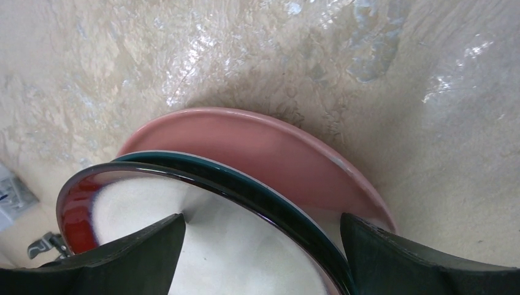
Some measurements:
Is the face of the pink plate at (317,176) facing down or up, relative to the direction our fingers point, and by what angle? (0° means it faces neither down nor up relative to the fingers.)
up by 28°
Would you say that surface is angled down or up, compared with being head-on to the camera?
down
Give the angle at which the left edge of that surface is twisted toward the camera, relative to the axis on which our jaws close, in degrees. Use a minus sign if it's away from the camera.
-6
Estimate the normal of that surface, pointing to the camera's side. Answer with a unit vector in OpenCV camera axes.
[-0.10, 0.23, -0.97]
